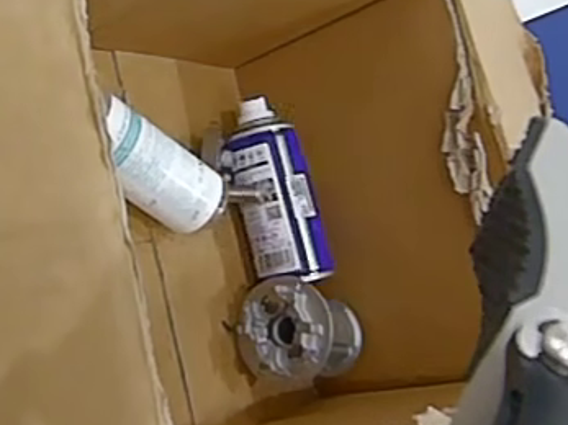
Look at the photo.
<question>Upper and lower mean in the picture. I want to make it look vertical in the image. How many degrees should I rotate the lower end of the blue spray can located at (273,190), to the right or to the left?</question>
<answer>turn it 16° left</answer>
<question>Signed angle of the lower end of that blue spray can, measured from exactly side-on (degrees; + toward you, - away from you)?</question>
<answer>9</answer>
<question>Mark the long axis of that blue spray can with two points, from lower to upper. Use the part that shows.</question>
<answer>(299,284) and (247,99)</answer>
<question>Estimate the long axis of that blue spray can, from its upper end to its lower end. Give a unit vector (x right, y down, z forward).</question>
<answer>x=0.26, y=0.96, z=-0.13</answer>
